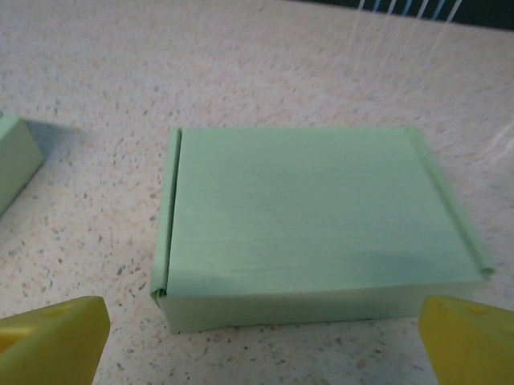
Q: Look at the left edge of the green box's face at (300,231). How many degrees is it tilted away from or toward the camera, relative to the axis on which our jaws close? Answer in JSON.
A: {"direction": "toward", "degrees": 4}
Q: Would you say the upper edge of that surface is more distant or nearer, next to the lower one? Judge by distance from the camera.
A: More distant.
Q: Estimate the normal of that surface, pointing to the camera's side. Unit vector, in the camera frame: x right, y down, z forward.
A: x=0.06, y=-0.60, z=-0.80
